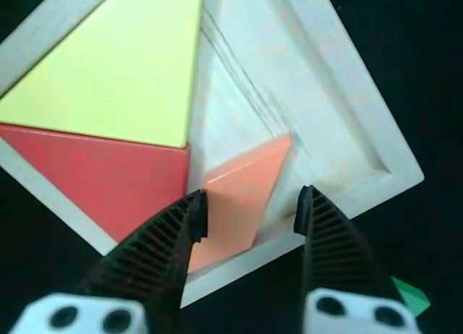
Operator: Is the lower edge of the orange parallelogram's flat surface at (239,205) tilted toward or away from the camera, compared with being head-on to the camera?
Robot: Away
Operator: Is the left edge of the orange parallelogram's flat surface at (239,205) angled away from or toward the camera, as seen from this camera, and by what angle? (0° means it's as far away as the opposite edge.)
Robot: 0 deg
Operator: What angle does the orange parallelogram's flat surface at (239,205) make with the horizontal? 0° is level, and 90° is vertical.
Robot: 3 deg
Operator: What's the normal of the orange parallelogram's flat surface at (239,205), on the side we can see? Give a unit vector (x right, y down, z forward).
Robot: x=-0.02, y=0.44, z=-0.90
